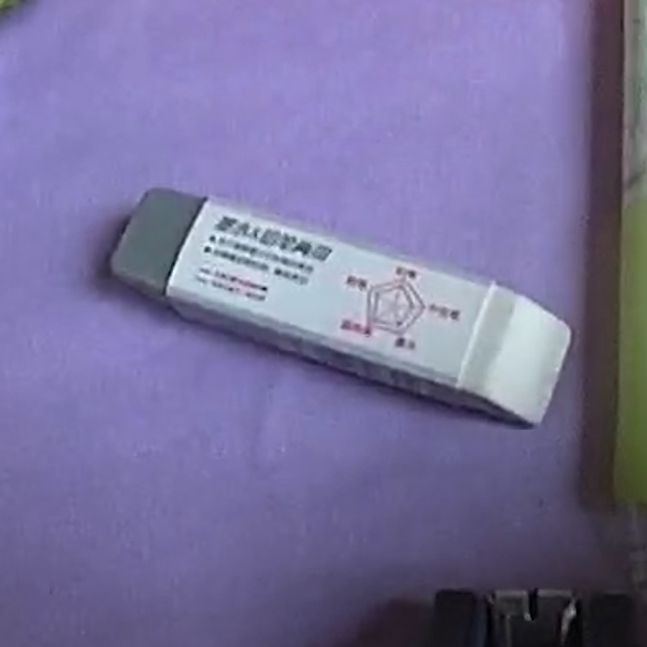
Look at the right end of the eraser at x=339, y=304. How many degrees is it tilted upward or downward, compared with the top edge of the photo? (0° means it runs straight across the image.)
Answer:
19 deg down
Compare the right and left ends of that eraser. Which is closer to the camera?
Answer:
right
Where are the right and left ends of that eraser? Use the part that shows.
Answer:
x=559, y=381 and x=119, y=228
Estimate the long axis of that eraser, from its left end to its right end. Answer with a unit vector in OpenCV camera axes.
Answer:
(0.91, 0.32, -0.26)
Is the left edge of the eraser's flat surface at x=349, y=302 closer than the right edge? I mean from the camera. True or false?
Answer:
false
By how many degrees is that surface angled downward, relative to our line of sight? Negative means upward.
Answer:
-19
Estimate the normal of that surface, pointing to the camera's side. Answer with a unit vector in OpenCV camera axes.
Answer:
(-0.17, -0.30, -0.94)
